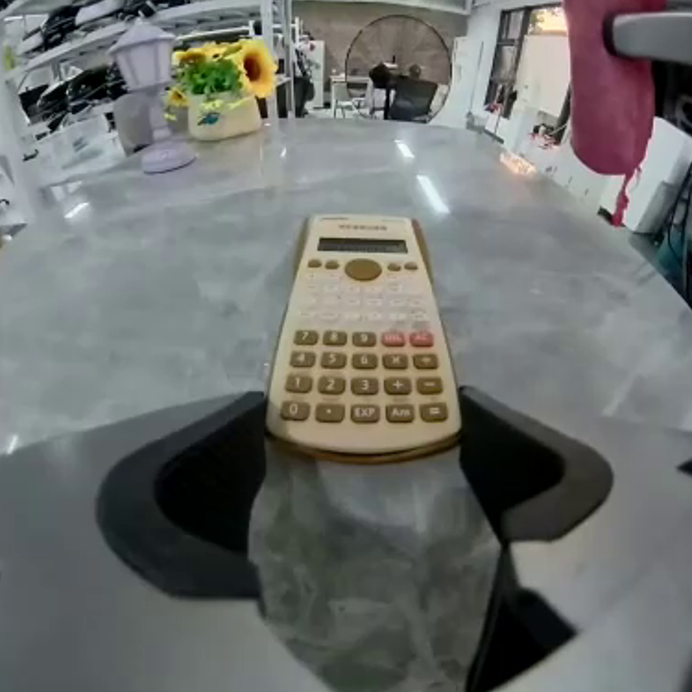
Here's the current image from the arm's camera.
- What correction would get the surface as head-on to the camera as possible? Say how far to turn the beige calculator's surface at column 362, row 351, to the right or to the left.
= Turn it 4° to the left.
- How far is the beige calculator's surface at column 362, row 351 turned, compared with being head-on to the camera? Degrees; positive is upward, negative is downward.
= 33
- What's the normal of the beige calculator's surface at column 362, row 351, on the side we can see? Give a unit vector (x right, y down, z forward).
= (0.01, -0.55, -0.83)
